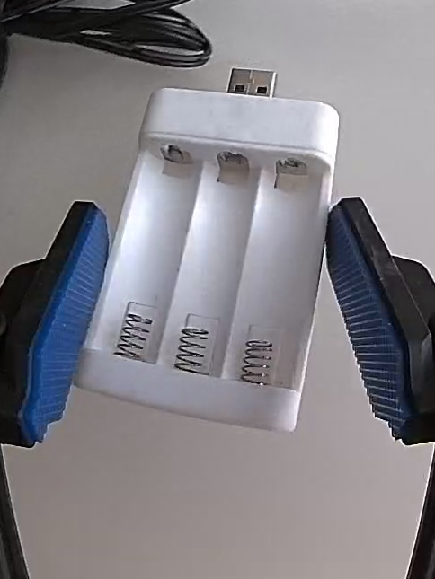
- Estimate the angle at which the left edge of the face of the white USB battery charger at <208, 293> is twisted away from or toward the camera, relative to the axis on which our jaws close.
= Away by 7 deg
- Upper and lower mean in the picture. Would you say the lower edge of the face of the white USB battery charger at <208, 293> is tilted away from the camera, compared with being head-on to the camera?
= No
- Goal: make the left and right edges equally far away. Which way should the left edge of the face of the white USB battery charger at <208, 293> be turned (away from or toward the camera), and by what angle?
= Turn it toward the camera by 8 deg
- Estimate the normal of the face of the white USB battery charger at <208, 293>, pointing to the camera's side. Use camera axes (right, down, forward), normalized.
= x=-0.12, y=-0.15, z=-0.98
